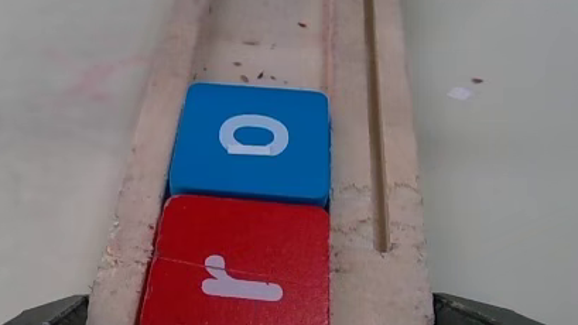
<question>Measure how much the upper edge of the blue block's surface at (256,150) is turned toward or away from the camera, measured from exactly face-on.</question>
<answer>Away from the camera by 45°.</answer>
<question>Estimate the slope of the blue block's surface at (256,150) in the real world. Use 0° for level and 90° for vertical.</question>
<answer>2°.</answer>
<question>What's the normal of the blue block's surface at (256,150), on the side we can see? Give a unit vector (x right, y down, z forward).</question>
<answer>x=0.04, y=-0.69, z=-0.72</answer>
